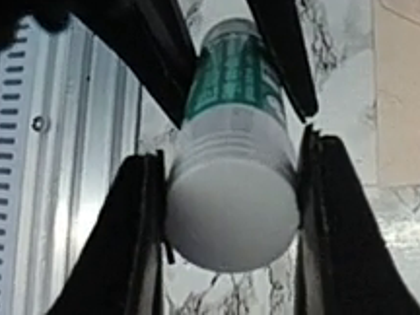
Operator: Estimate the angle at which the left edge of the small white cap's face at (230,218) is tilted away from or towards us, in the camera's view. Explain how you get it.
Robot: Normal (right, down, forward): [0.01, 0.55, -0.83]
Result: towards us by 3°
